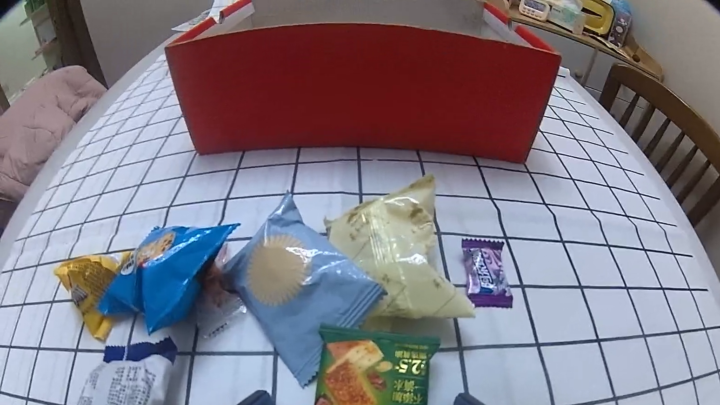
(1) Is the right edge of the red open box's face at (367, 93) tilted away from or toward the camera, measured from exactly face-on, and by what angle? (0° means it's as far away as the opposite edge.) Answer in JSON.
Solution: {"direction": "toward", "degrees": 2}
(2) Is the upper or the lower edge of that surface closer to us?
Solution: the upper edge
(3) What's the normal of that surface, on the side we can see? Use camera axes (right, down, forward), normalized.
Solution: [-0.04, 0.74, -0.67]
